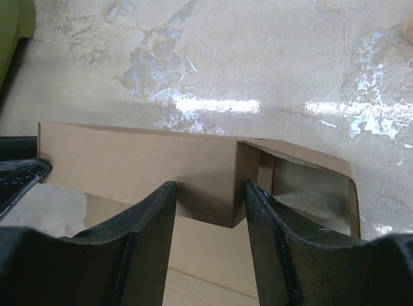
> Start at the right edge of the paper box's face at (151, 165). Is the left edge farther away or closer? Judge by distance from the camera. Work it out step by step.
Normal (right, down, forward): (-0.46, 0.05, -0.89)
Result: farther away
